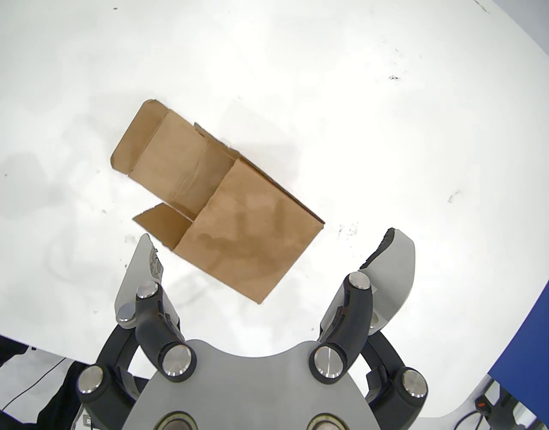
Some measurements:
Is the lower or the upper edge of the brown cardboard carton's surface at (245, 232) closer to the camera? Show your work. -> Normal (right, down, forward): x=0.17, y=0.20, z=-0.96
Result: The upper edge.
